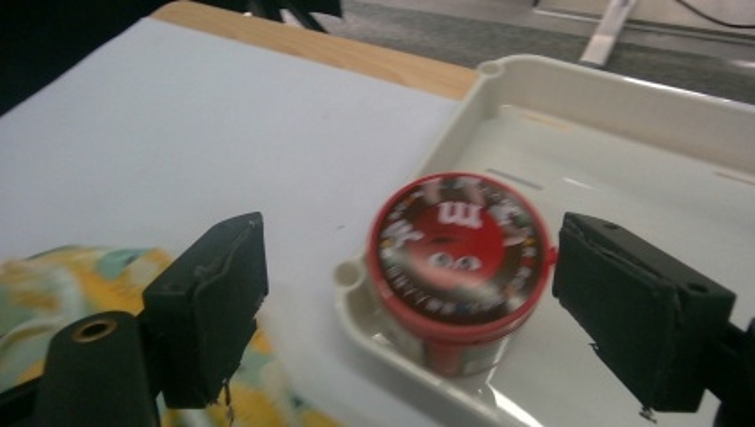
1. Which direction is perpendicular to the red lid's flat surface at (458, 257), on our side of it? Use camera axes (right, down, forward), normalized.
x=-0.11, y=-0.49, z=-0.86
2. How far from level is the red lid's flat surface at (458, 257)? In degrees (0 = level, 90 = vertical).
4°
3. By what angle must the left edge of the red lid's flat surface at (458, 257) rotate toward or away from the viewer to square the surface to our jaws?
turn it 7° toward the viewer
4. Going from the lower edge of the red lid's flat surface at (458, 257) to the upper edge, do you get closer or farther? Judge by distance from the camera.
farther
